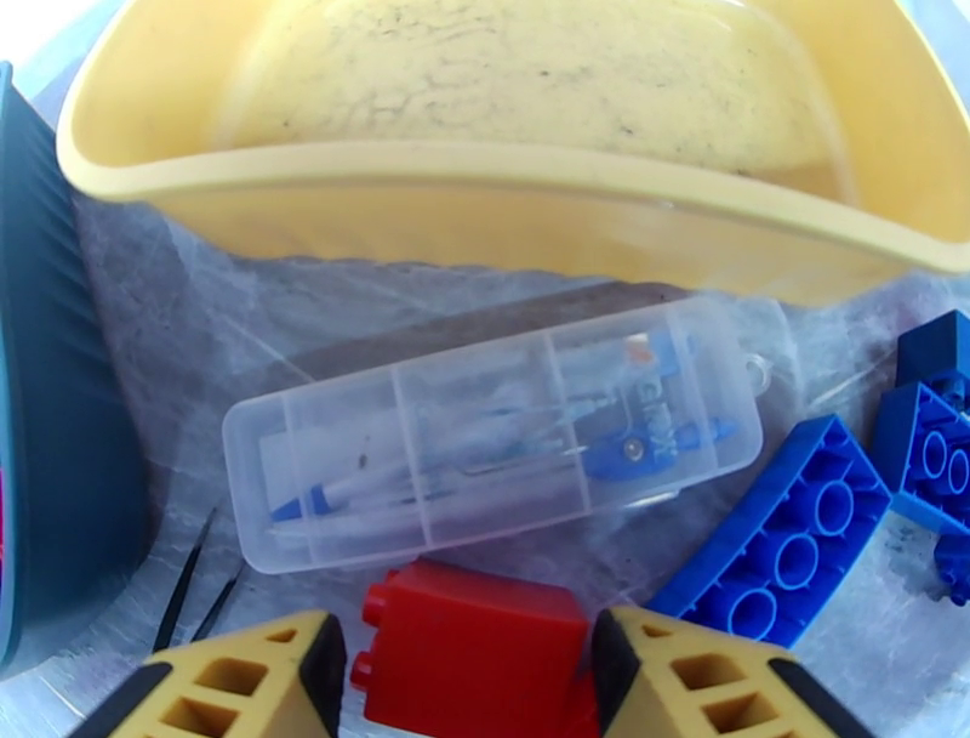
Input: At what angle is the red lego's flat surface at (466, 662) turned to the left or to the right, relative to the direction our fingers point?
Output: Left by 3°.
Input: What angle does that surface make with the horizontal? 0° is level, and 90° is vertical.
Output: 4°.
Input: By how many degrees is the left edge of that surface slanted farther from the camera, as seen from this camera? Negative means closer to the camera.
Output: 3
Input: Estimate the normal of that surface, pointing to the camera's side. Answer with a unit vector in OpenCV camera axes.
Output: x=-0.01, y=-0.24, z=-0.97
